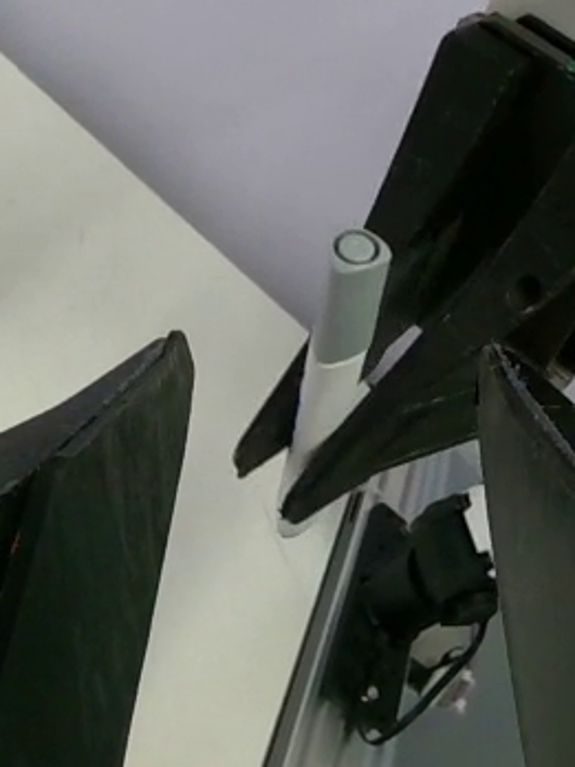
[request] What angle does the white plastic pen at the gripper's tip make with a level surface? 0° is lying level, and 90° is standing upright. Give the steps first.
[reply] Ends: lower (286, 505); upper (375, 233)
Axis, upper to lower (right, down, forward): x=-0.16, y=0.58, z=0.80
Up: x=0.62, y=-0.50, z=-0.61
Result: 61 degrees
